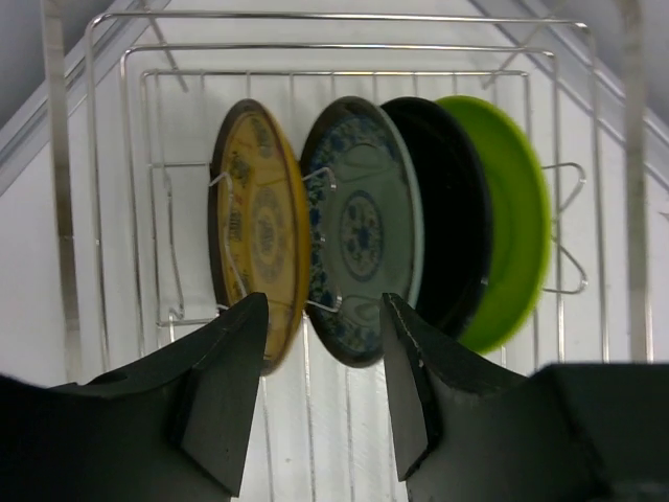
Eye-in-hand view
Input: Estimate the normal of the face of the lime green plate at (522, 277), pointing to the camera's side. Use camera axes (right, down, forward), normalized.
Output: (-0.70, -0.02, -0.72)
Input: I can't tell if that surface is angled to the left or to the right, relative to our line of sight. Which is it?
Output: To the left.
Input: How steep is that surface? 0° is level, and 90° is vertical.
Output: 50 degrees.
